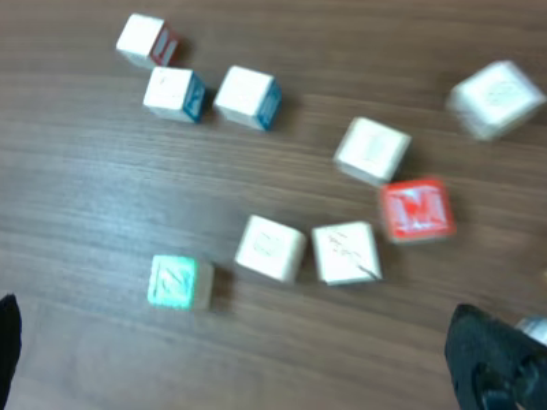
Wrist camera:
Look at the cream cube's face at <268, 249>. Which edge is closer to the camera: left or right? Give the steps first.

Normal (right, down, forward): [-0.23, -0.15, -0.96]
Result: Right.

